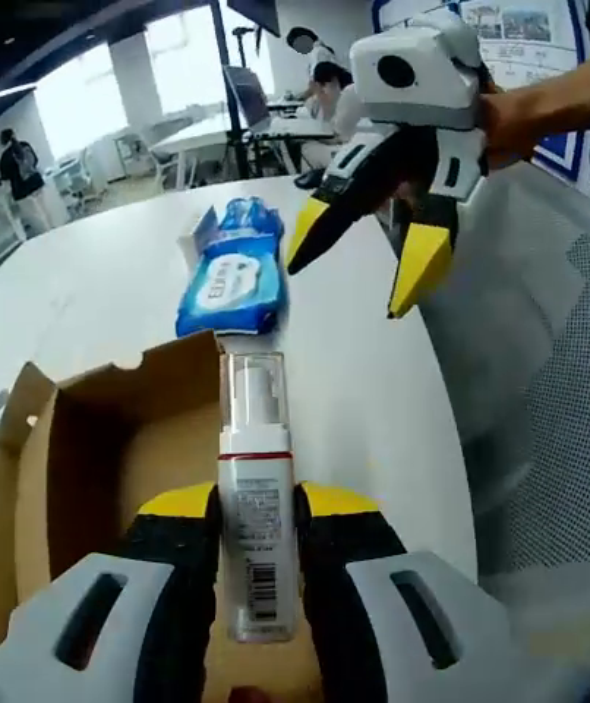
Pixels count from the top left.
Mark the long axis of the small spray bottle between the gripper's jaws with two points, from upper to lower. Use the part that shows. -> (251, 354) and (263, 642)
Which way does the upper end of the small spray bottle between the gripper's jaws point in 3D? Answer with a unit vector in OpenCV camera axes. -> (-0.09, -0.91, 0.40)
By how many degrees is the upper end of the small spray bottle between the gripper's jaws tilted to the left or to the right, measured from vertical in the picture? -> 2° left
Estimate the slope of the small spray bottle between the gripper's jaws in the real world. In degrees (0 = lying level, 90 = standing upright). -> 16°
